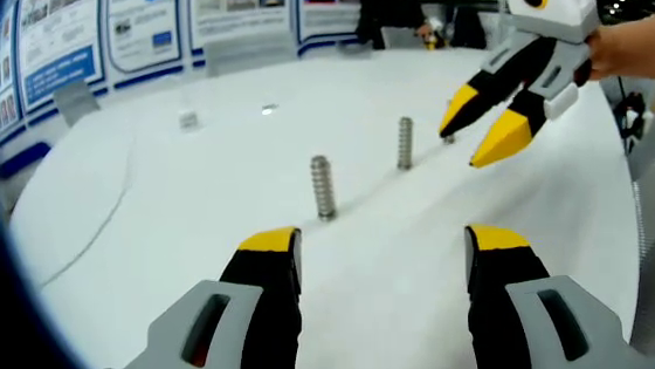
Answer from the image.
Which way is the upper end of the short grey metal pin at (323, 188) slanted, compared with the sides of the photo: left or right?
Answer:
Left
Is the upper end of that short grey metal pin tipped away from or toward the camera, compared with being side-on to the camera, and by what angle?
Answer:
38 degrees toward
